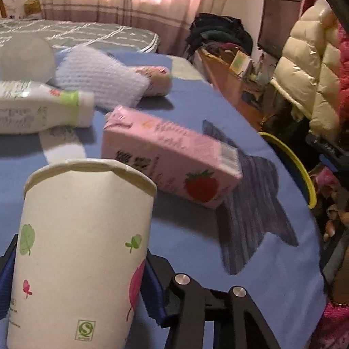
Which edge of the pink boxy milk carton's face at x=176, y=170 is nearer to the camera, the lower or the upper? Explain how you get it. Normal (right, down, forward): (-0.07, 0.66, -0.75)
Result: Upper
